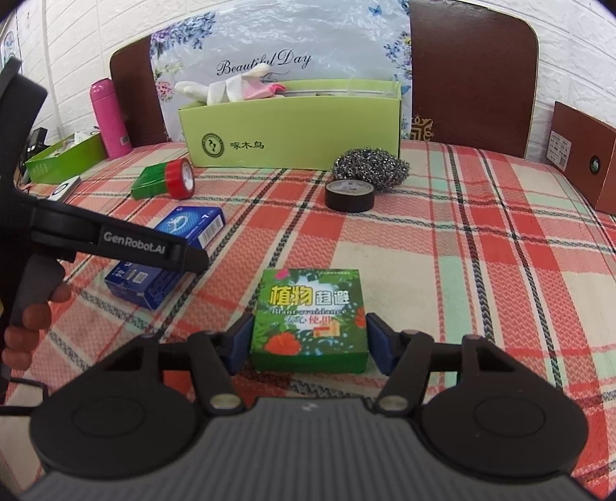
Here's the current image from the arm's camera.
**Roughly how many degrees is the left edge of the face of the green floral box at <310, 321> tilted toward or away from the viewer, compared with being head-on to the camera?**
1° away from the viewer

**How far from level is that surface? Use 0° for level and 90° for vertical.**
3°

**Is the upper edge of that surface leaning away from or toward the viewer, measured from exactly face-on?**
Away from the viewer

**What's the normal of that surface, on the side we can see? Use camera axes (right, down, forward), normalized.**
[-0.02, -0.78, -0.63]

